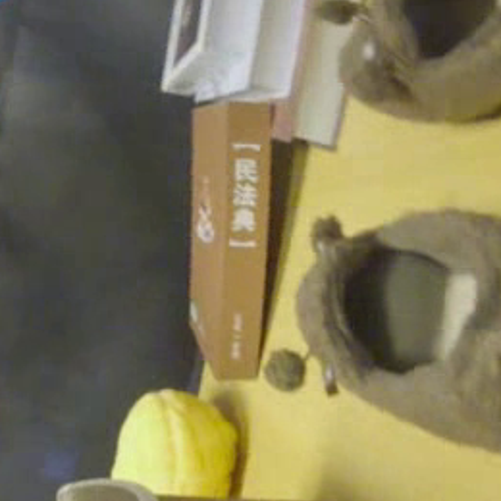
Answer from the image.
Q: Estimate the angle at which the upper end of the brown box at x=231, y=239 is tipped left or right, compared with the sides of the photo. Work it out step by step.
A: Ends: upper x=240, y=101; lower x=218, y=378
Result: 5 degrees right
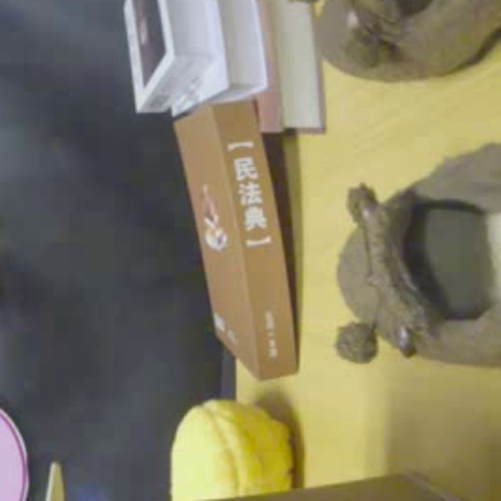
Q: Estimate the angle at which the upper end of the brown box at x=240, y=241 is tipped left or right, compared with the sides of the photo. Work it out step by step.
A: Ends: upper x=211, y=105; lower x=260, y=378
Result: 10 degrees left
